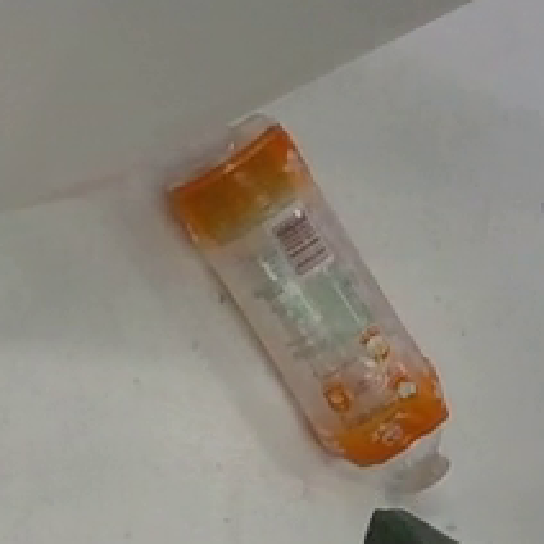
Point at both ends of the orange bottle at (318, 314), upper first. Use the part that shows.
(209, 143) and (426, 486)
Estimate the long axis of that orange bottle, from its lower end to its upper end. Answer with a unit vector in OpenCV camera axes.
x=-0.53, y=-0.83, z=-0.15
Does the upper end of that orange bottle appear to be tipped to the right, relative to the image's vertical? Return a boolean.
False
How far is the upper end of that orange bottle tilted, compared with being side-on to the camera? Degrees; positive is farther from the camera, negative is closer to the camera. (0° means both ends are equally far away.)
-13
